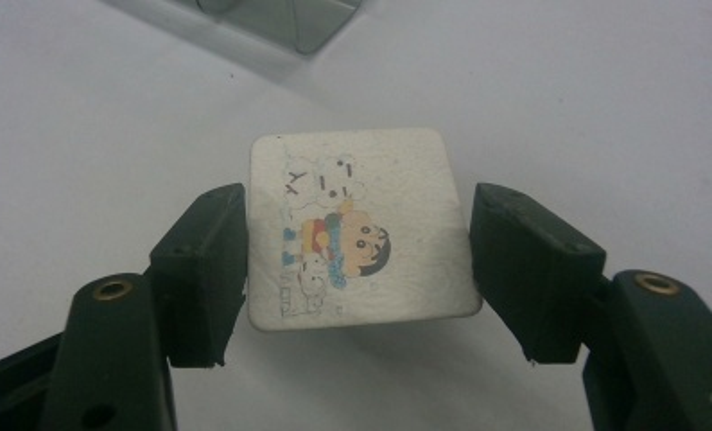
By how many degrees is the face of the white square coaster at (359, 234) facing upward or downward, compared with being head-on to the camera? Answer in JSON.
{"direction": "up", "degrees": 19}
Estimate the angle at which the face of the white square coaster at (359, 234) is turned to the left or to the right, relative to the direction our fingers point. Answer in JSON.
{"direction": "none", "degrees": 0}
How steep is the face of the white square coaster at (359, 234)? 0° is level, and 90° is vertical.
9 degrees.
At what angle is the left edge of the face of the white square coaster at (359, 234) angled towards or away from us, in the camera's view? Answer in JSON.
{"direction": "towards", "degrees": 5}
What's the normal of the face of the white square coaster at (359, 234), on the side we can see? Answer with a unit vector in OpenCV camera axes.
(0.07, -0.37, -0.93)
